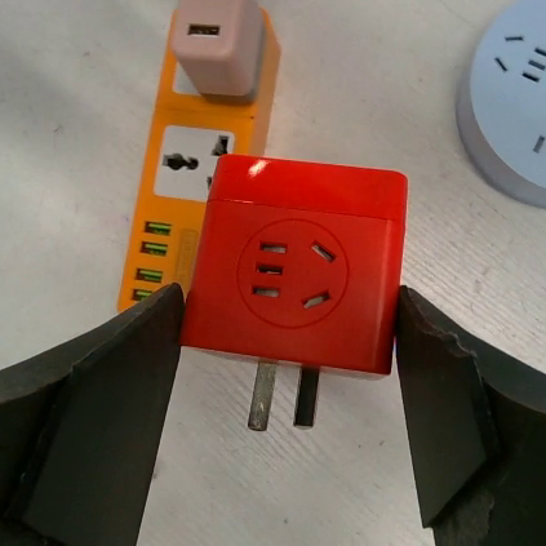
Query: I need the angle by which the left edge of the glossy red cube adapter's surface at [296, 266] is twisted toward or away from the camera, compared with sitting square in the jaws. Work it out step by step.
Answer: Normal (right, down, forward): (-0.14, -0.20, -0.97)
Line between the fingertips: (1.00, 0.01, -0.07)
Result: 4° away
